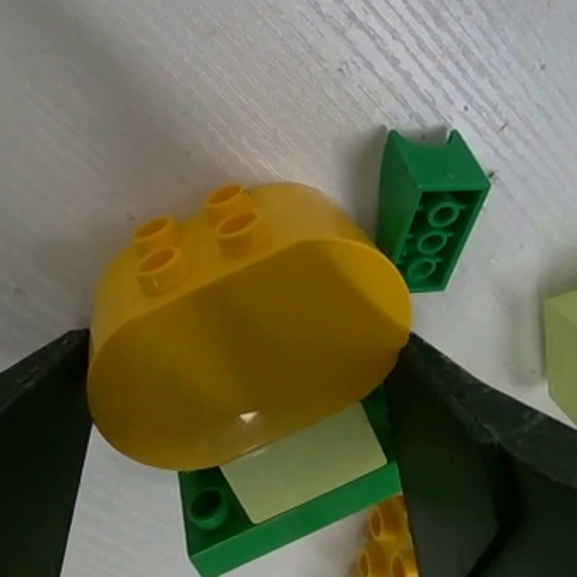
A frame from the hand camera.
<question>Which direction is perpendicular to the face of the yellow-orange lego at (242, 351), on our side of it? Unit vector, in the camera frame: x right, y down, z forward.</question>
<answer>(0.21, 0.49, -0.85)</answer>
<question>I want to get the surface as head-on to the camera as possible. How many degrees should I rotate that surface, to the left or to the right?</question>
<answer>turn it 11 deg left</answer>
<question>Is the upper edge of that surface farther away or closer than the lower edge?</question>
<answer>closer</answer>
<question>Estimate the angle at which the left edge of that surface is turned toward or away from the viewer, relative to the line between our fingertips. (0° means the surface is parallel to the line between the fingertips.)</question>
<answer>10 deg toward</answer>
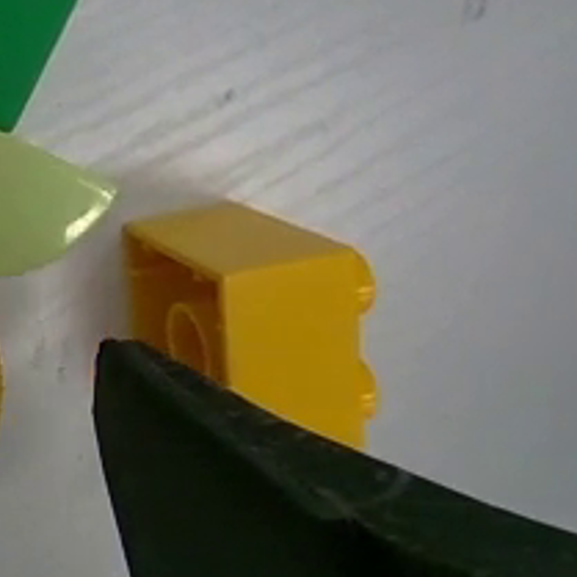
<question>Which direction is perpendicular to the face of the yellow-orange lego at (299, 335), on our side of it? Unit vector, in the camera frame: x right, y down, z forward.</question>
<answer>(0.54, 0.21, -0.82)</answer>
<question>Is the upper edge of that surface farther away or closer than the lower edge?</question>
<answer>closer</answer>
